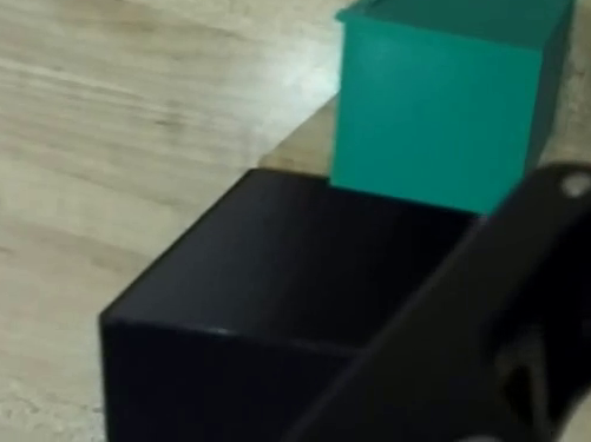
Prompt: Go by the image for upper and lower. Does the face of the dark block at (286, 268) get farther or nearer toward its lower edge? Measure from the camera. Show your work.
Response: Normal (right, down, forward): (-0.03, -0.84, -0.54)
Result: Nearer.

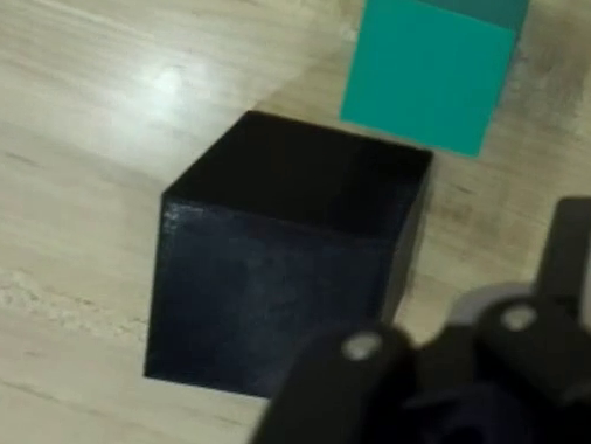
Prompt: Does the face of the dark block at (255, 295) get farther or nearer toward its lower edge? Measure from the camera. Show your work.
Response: Normal (right, down, forward): (-0.27, 0.47, -0.84)
Result: Farther.

